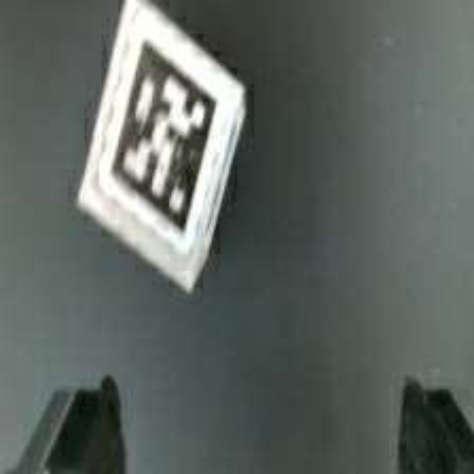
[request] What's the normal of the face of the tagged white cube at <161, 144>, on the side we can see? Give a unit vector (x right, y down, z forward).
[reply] (-0.04, 0.11, -0.99)
